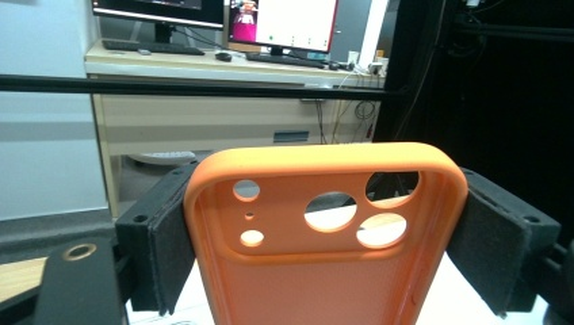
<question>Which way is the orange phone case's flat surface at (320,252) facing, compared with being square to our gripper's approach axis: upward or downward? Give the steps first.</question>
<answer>Normal (right, down, forward): x=0.03, y=0.47, z=-0.88
Fingers: x=0.00, y=-0.30, z=0.95
Result: Downward</answer>
